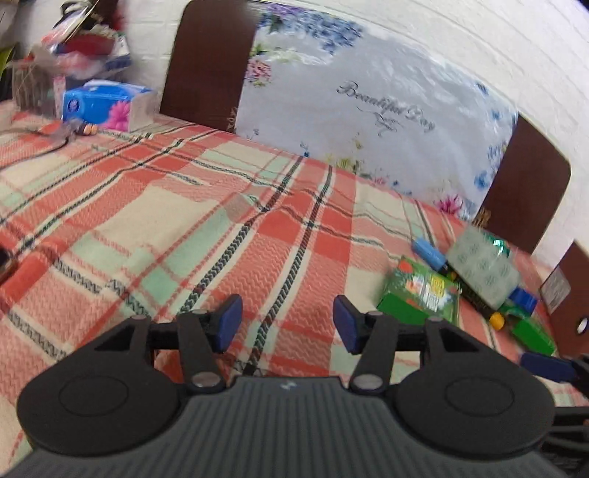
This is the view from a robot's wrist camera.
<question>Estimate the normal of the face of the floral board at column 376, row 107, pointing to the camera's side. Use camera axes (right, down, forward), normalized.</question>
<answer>(-0.17, 0.49, -0.85)</answer>
